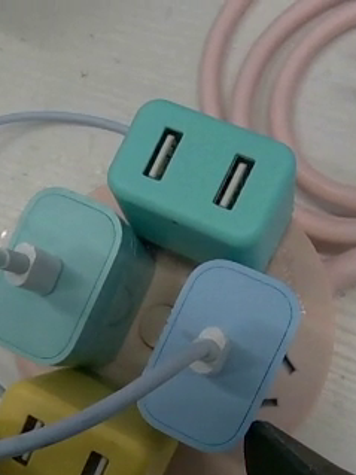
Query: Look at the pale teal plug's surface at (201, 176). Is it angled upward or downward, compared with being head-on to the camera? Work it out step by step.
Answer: Normal (right, down, forward): x=-0.04, y=-0.26, z=-0.97
Result: Up
